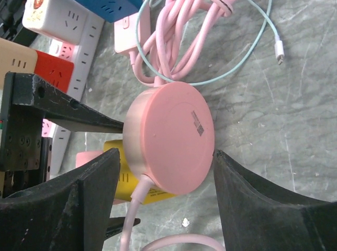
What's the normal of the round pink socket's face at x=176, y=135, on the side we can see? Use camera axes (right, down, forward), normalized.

[0.66, -0.04, -0.75]

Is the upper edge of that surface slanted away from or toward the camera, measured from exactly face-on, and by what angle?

away by 1°

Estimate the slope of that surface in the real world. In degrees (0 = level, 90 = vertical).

73°

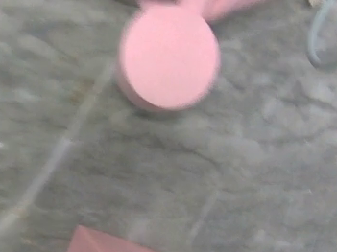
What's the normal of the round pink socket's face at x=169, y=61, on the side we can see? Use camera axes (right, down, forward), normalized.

[0.32, 0.01, -0.95]

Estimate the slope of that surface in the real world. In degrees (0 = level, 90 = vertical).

3°

